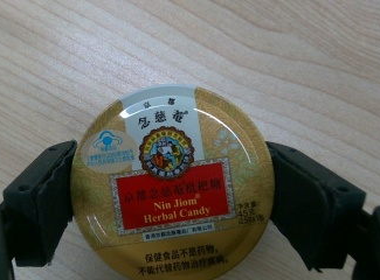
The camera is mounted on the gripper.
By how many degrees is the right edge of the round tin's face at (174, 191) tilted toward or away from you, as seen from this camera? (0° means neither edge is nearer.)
Away from me by 7°.
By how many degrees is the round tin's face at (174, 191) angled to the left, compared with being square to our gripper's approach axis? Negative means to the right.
0
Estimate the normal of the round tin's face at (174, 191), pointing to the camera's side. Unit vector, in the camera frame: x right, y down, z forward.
[0.17, 0.03, -0.98]
